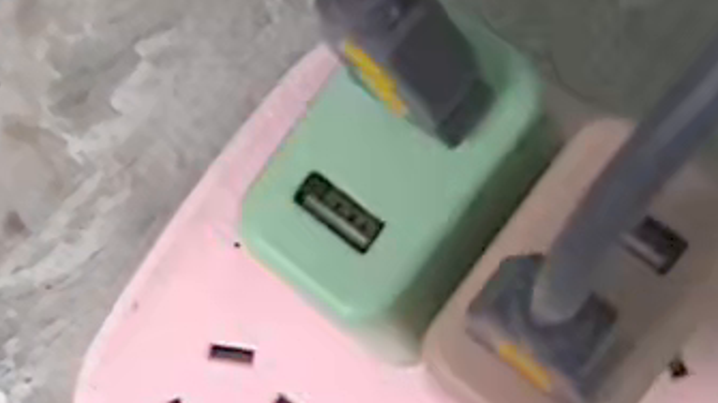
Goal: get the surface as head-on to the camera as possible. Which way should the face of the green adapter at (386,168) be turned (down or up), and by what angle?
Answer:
Turn it 11° down
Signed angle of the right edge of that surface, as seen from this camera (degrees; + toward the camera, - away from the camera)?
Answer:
9
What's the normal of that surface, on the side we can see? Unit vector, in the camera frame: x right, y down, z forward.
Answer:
(-0.16, -0.17, -0.97)
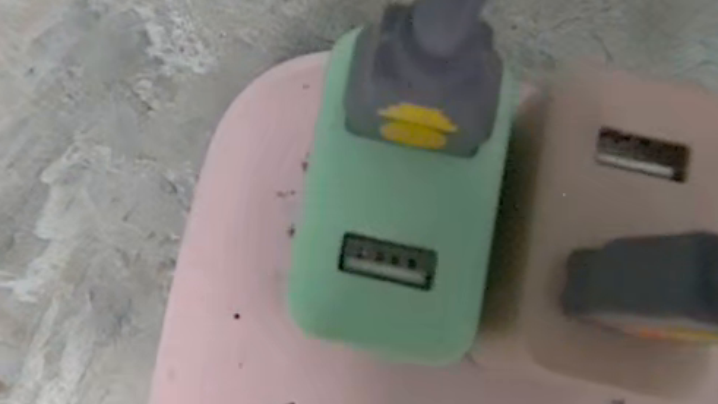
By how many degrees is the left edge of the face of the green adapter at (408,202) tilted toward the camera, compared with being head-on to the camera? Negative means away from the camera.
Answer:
8
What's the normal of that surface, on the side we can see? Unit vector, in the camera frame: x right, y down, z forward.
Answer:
(0.09, -0.02, -1.00)
